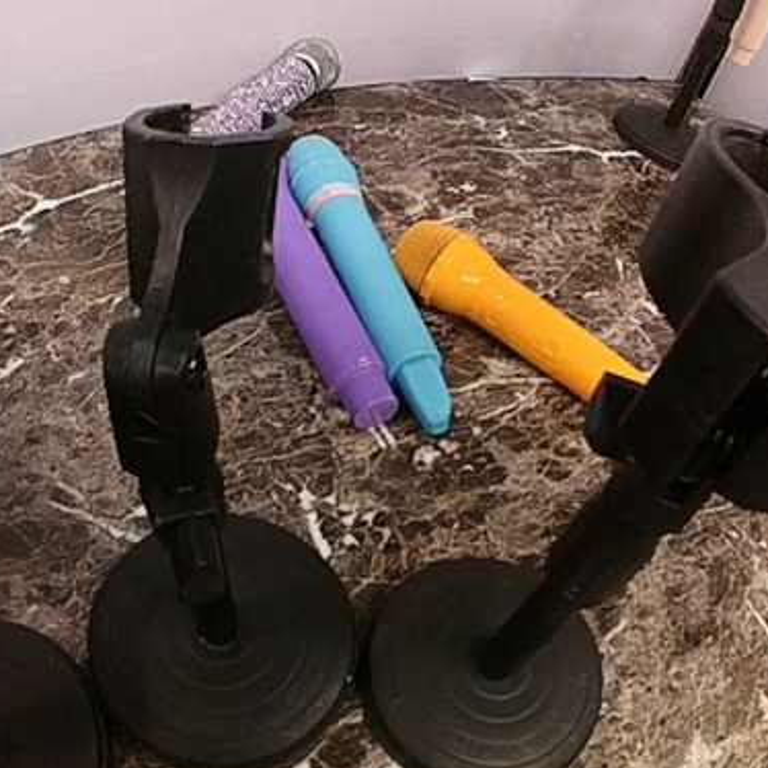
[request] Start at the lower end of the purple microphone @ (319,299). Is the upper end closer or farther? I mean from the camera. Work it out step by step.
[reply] Ends: upper (263,170); lower (375,427)
Axis, lower to upper (right, down, forward): [-0.36, -0.79, 0.50]
Result: farther
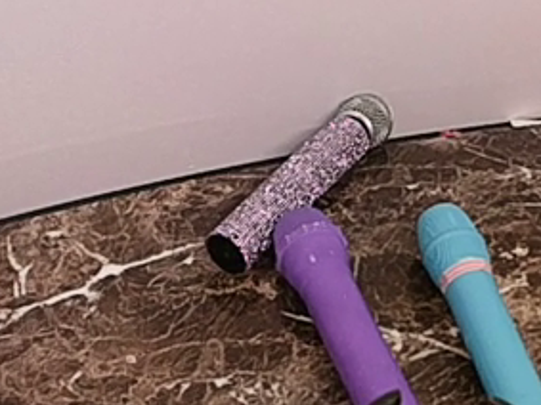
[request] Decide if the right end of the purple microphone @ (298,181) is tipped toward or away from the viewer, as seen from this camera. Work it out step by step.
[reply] Ends: right (385,104); left (213,260)
Axis, left to right (right, down, forward): [0.55, -0.50, 0.67]
Result: away
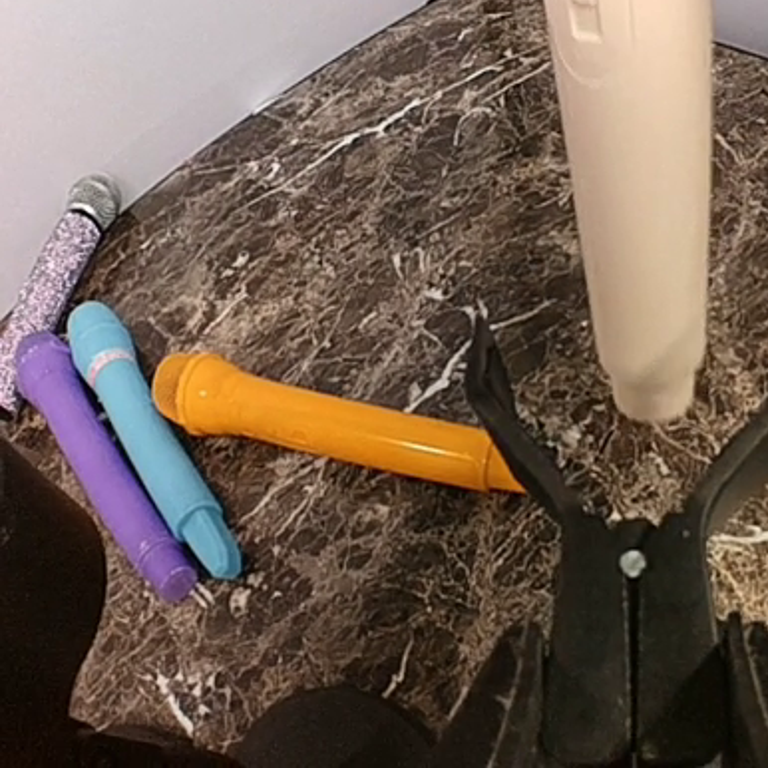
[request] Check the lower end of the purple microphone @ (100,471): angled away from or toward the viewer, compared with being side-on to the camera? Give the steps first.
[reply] Ends: lower (185,596); upper (29,336)
Axis, upper to lower (right, down, forward): [0.65, 0.54, -0.53]
Result: toward
